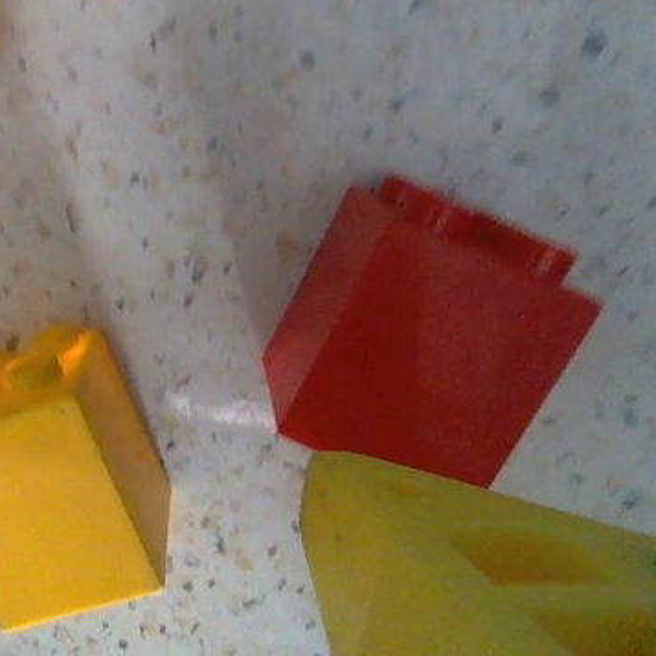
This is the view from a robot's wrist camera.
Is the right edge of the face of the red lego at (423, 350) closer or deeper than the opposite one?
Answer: deeper
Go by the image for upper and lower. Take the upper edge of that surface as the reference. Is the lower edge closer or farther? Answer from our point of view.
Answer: farther
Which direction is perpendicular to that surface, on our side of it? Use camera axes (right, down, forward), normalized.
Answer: [0.14, 0.29, -0.95]
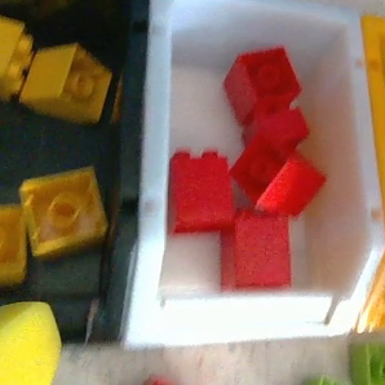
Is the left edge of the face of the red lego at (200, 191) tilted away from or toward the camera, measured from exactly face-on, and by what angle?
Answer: 12 deg toward the camera
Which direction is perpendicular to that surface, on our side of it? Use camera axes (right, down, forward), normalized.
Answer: [0.19, -0.27, -0.94]
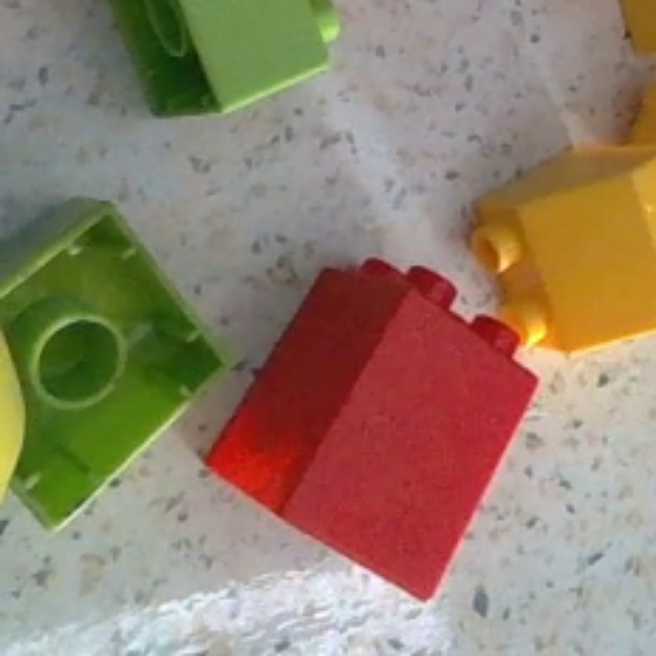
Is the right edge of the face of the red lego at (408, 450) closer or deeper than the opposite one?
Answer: deeper
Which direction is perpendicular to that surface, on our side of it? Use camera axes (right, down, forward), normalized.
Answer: [0.42, 0.13, -0.90]
